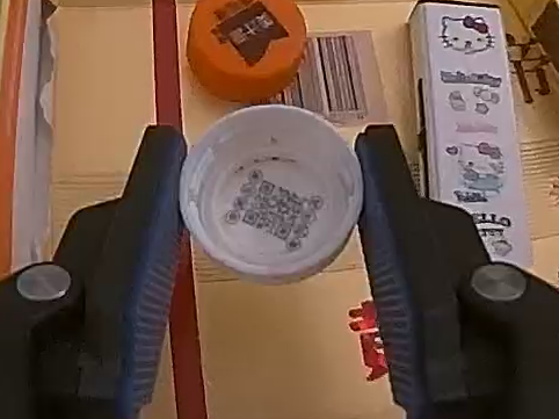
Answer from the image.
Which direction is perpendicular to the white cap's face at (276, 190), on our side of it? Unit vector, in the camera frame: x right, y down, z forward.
(0.07, -0.14, -0.99)
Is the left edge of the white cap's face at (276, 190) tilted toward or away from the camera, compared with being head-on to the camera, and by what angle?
toward by 4°
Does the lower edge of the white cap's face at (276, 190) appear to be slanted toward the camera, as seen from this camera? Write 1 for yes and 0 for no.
1
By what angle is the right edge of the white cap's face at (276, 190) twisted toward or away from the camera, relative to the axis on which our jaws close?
away by 3°
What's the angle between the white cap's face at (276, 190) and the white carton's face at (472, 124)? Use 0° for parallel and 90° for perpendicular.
10°
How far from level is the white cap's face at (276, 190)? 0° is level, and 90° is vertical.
14°
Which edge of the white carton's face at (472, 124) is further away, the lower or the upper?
upper
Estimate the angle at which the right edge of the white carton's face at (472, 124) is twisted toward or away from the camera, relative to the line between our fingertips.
away by 6°
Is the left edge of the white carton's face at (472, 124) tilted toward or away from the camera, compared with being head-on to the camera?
toward
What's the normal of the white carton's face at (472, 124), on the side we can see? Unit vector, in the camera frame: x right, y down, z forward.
(0.13, -0.30, -0.94)
